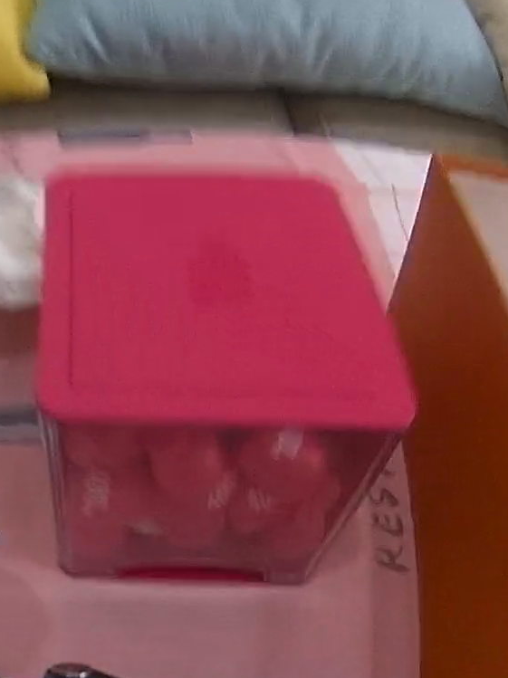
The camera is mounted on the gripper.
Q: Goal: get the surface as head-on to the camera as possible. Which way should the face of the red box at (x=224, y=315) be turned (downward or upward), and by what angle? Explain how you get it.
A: Normal (right, down, forward): (0.18, -0.64, -0.74)
Result: Turn it 42 degrees down.
